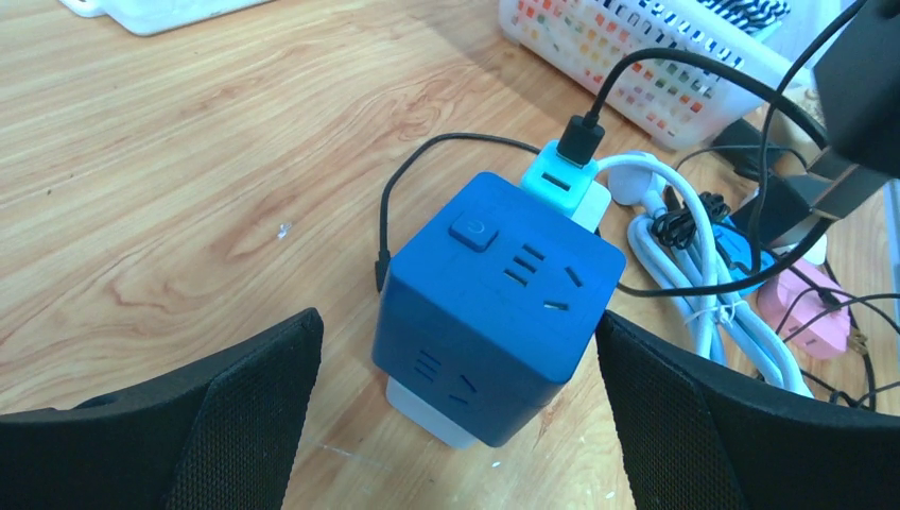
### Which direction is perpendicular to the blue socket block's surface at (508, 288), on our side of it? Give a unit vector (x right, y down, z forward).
[0.19, -0.57, -0.80]

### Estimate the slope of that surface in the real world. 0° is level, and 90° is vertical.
7 degrees.

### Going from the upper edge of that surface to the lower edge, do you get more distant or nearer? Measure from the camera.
Nearer.

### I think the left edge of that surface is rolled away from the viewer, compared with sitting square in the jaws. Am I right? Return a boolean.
False

